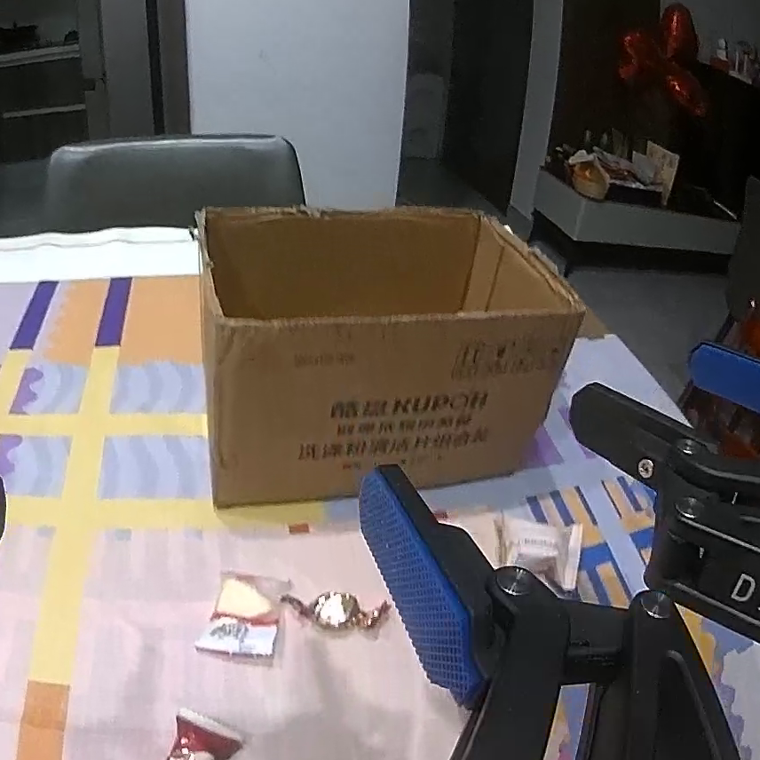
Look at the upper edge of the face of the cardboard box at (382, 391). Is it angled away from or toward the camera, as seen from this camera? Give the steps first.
Normal (right, down, forward): x=0.28, y=0.65, z=-0.71
Result: toward the camera
